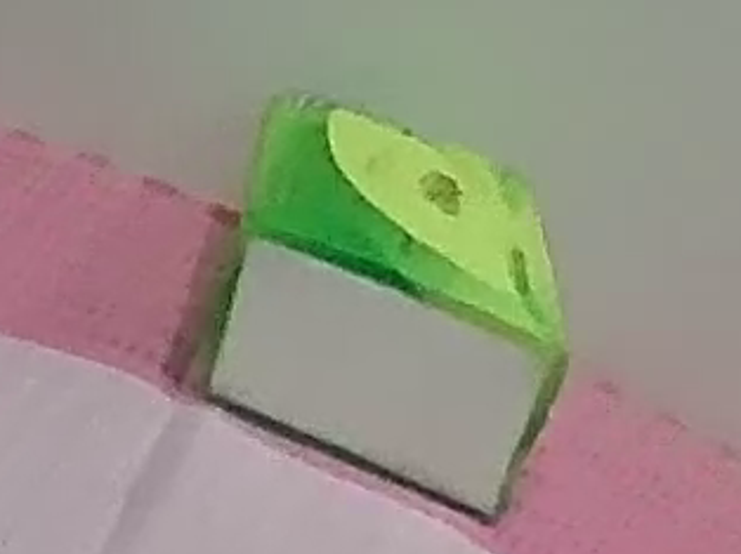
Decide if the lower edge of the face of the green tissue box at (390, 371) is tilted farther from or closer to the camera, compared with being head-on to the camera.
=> farther from the camera
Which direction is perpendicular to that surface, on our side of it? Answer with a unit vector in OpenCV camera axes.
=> [-0.03, 0.37, -0.93]
